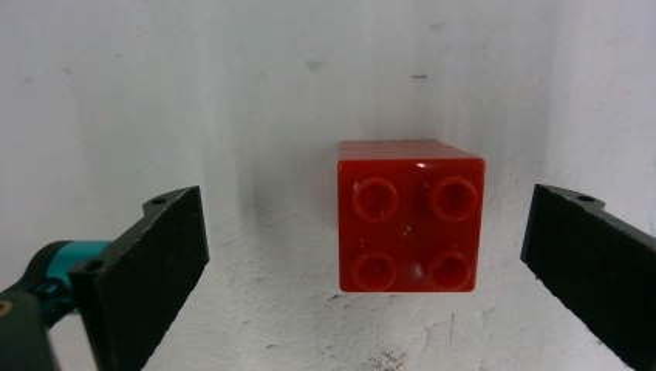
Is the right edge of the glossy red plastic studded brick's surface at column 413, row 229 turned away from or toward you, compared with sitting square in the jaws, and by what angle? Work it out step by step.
Normal (right, down, forward): (-0.06, 0.18, -0.98)
Line between the fingertips: (1.00, 0.01, 0.01)
Result: 4 degrees toward me.
